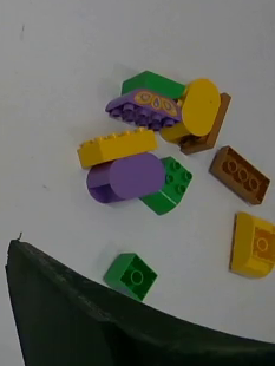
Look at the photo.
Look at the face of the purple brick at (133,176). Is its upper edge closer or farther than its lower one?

farther

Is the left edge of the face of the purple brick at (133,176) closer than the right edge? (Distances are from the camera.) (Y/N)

Y

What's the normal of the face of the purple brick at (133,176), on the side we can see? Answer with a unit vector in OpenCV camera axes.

x=0.67, y=-0.15, z=-0.73

